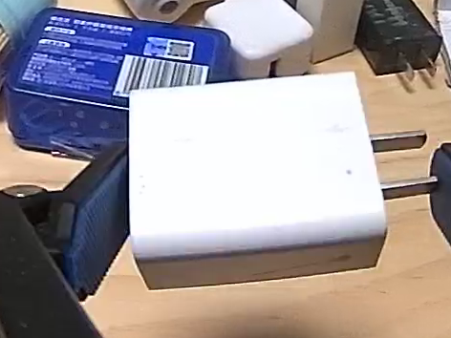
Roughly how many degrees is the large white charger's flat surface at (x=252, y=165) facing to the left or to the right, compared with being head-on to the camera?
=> 1 degree left.
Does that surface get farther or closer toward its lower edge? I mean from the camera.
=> Closer.
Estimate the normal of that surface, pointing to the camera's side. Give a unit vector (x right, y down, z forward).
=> (-0.05, -0.47, -0.88)
